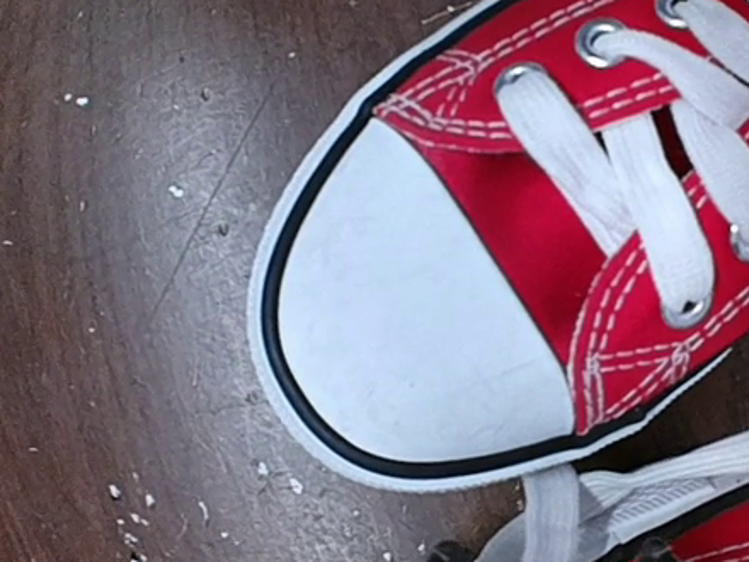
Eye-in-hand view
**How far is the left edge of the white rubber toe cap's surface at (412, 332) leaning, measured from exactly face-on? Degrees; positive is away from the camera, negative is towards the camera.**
8

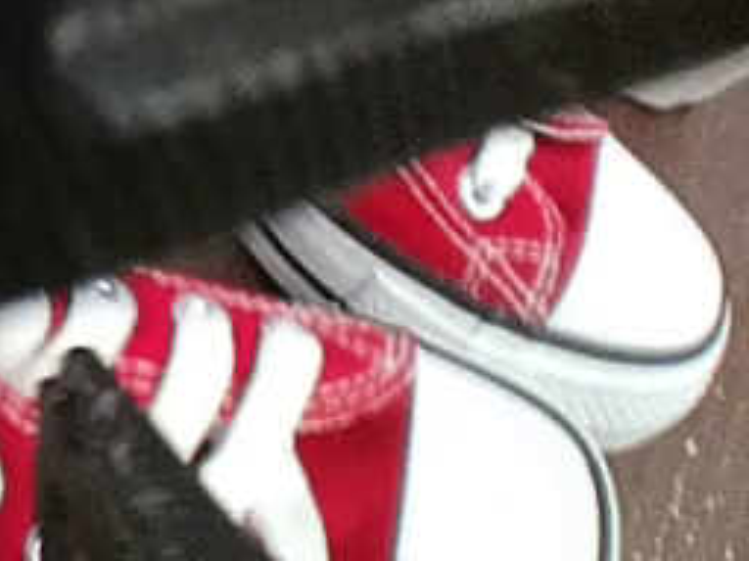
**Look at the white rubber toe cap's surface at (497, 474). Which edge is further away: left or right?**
Right.

